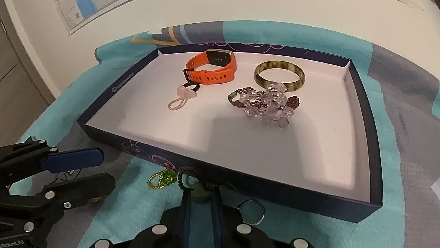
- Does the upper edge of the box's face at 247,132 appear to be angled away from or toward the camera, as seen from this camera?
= Away from the camera.
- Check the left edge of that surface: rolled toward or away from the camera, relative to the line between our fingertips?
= Away from the camera.
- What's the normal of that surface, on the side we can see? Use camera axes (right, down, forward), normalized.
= [-0.15, -0.69, -0.71]
